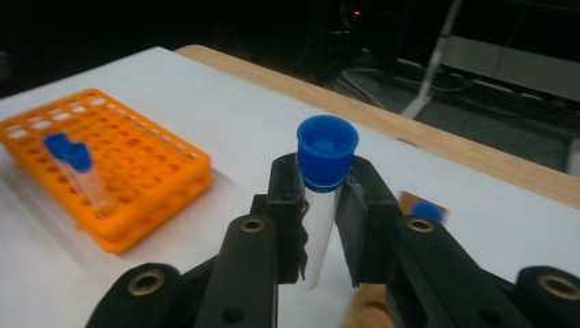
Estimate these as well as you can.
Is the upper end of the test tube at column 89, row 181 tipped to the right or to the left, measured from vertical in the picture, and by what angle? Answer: Left by 28°.
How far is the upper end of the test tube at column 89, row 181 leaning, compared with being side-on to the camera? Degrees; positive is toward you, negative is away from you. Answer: 45
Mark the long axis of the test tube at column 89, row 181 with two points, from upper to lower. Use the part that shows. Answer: column 69, row 144 and column 108, row 216
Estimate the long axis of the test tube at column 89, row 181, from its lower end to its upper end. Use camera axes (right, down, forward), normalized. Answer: [0.13, -0.69, -0.71]
